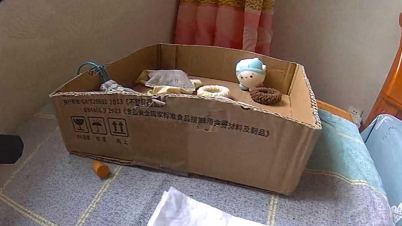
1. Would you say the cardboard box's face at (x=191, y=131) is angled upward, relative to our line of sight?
No.
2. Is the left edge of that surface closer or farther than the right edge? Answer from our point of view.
Farther.
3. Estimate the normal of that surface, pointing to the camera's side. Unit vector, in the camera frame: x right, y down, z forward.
[-0.28, 0.43, -0.86]
